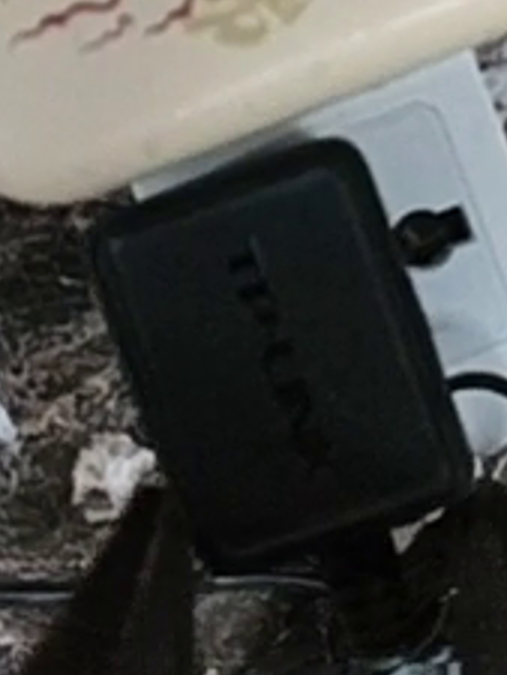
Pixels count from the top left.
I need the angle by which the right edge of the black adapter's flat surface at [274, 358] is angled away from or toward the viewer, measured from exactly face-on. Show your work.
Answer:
Normal (right, down, forward): [-0.03, 0.19, -0.98]
Result: 0°
